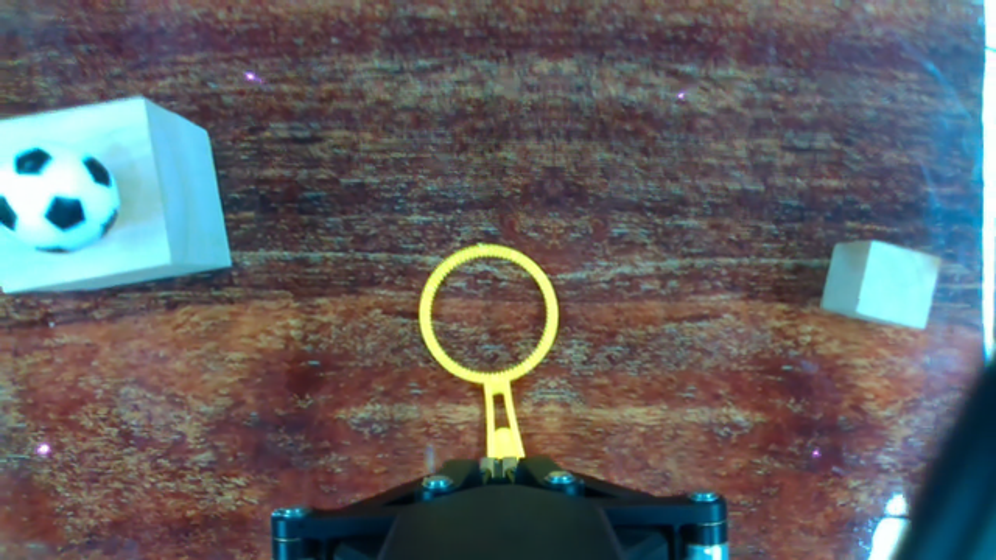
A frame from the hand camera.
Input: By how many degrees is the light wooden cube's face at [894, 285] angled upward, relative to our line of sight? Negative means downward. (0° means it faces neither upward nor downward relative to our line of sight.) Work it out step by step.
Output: Normal (right, down, forward): [0.02, 0.04, -1.00]
Result: -3
